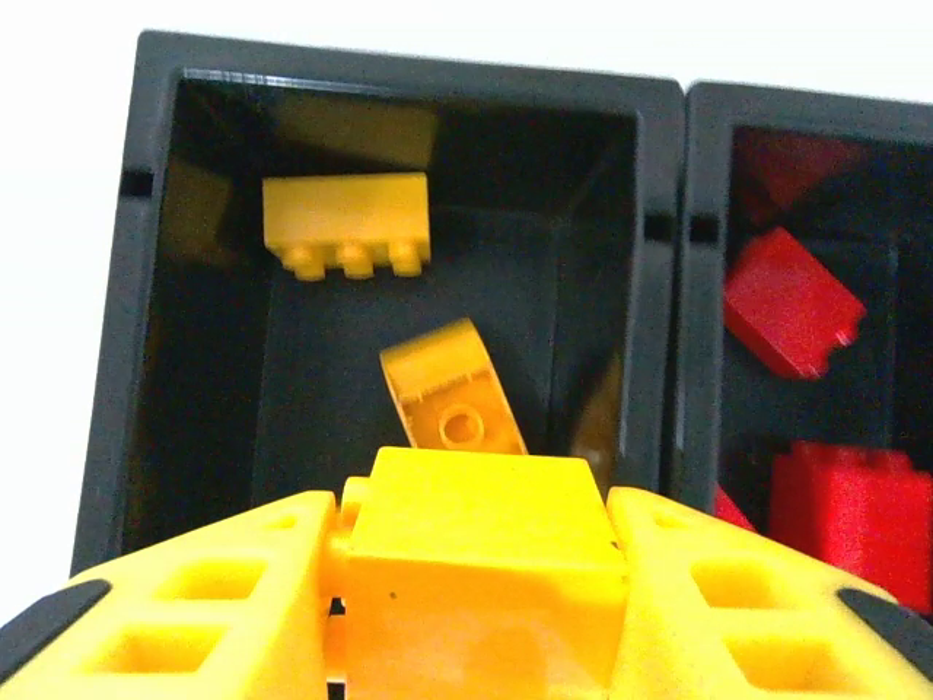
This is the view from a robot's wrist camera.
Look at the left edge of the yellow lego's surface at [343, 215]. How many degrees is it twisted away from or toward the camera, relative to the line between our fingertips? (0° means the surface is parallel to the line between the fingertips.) 4 degrees toward
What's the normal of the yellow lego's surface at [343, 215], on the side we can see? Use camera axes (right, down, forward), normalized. x=0.05, y=0.00, z=-1.00
